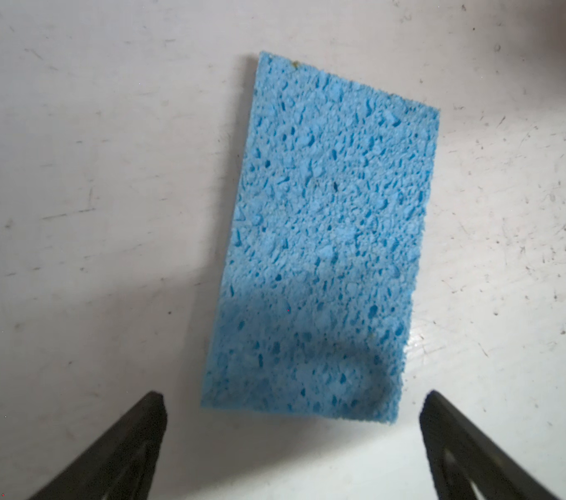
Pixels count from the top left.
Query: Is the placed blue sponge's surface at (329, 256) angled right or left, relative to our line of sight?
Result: right
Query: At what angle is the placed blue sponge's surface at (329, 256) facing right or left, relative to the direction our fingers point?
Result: 12 degrees right
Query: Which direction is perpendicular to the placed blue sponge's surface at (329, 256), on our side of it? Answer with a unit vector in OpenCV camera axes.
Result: x=0.16, y=0.02, z=-0.99
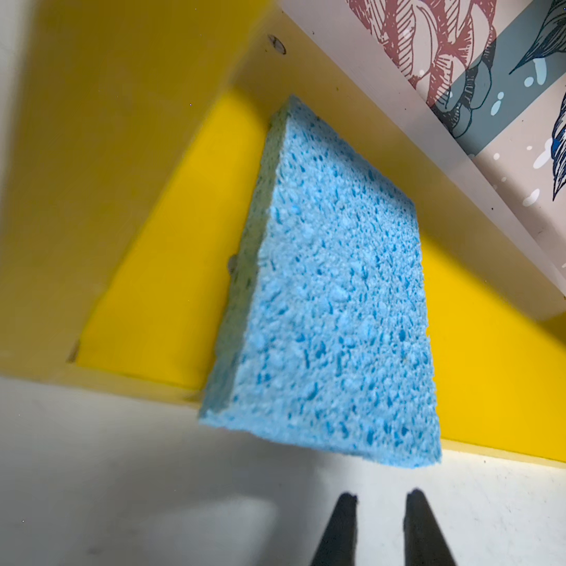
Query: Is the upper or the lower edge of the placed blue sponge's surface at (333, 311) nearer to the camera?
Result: lower
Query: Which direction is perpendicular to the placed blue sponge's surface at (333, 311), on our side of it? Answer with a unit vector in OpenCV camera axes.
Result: x=0.54, y=-0.44, z=-0.72
